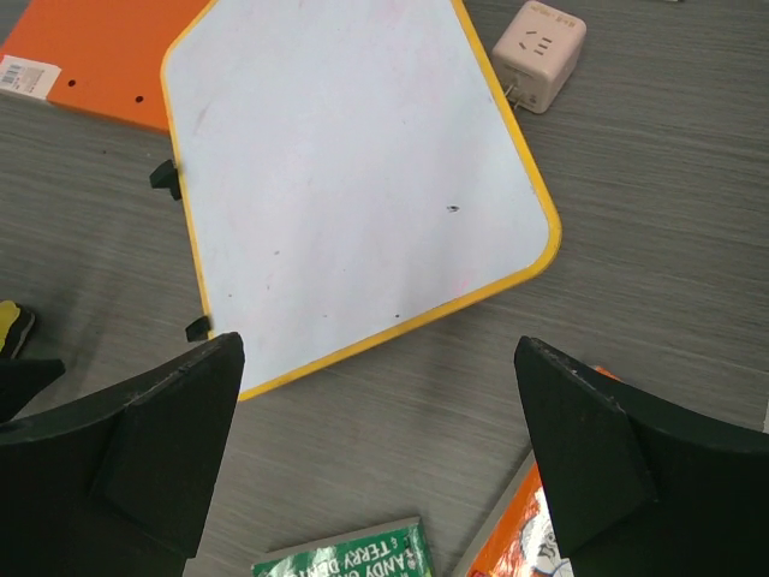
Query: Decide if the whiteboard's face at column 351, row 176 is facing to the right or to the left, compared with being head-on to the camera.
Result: to the left
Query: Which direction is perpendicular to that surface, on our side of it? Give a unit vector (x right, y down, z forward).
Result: x=-0.56, y=-0.06, z=-0.83
